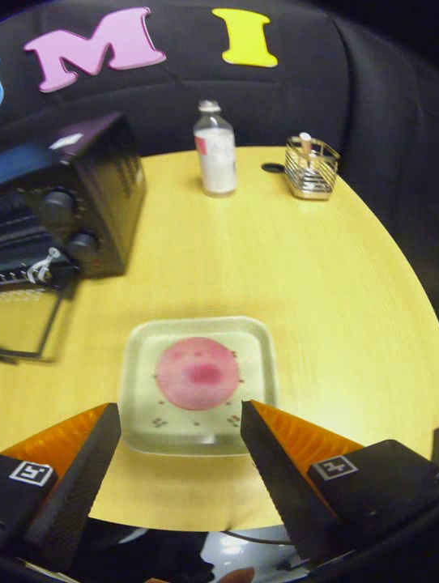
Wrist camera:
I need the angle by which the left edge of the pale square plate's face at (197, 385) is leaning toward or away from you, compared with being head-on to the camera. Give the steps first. Normal (right, down, forward): [-0.05, -0.54, -0.84]
Result: 7 deg away.
